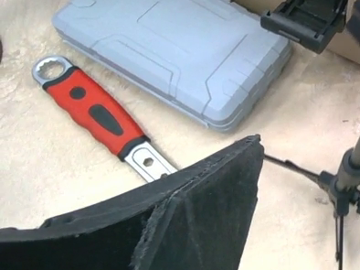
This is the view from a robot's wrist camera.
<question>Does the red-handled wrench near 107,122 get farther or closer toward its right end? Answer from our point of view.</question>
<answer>Closer</answer>
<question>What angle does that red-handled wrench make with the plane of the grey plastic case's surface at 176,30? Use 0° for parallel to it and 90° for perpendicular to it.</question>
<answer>1°</answer>
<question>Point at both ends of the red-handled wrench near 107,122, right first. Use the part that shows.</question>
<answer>165,179 and 42,58</answer>
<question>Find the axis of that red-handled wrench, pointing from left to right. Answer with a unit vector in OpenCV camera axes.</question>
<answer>x=0.63, y=0.68, z=-0.38</answer>
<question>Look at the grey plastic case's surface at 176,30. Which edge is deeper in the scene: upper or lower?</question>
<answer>The upper edge</answer>
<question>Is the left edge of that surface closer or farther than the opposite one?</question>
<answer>Farther</answer>
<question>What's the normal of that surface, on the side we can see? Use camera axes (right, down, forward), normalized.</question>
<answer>x=-0.23, y=-0.31, z=-0.92</answer>
